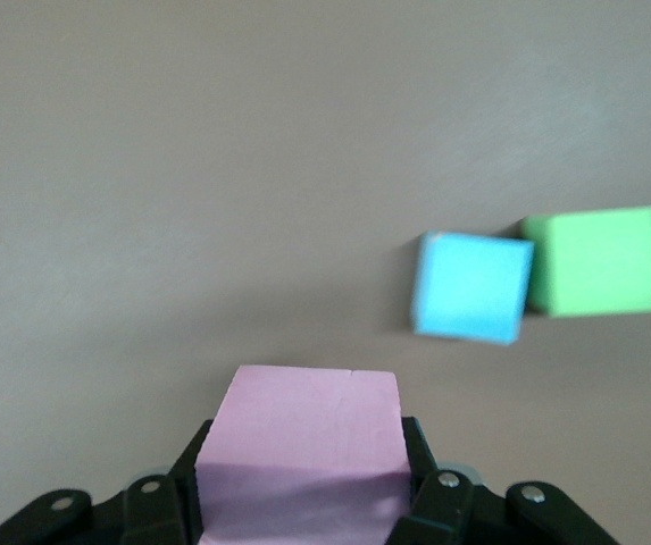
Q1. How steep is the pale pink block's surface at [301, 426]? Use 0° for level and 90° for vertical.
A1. 81°

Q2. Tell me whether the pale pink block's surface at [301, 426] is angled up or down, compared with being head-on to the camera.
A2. up

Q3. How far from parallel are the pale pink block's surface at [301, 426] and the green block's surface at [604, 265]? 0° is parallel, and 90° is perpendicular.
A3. 80°

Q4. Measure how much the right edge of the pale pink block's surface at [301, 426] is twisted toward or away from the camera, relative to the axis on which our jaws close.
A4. away from the camera by 2°

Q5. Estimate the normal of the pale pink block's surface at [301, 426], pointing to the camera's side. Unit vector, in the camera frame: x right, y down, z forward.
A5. (0.01, -0.97, -0.25)

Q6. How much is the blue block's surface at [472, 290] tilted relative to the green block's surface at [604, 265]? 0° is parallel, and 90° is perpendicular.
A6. 1°

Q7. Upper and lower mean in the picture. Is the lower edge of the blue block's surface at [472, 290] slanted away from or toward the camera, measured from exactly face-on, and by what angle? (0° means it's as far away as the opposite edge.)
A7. away from the camera by 6°

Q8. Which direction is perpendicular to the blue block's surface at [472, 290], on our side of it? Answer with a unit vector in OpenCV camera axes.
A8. (-0.15, 0.07, -0.99)

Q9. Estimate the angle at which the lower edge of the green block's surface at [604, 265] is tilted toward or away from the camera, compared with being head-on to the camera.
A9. away from the camera by 4°

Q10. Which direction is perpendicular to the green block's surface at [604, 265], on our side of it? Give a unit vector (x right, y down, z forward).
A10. (-0.14, 0.08, -0.99)

